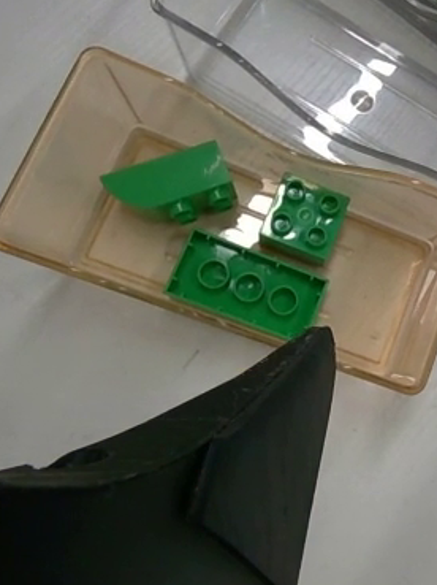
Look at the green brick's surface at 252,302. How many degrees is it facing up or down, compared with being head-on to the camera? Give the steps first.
Normal (right, down, forward): [-0.05, -0.12, -0.99]
Result: 6 degrees up.

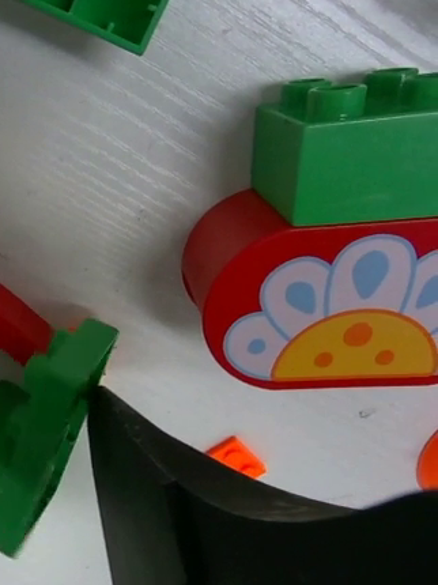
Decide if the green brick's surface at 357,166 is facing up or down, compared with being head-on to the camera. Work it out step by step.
Normal (right, down, forward): [0.20, 0.40, -0.90]
Result: Down.

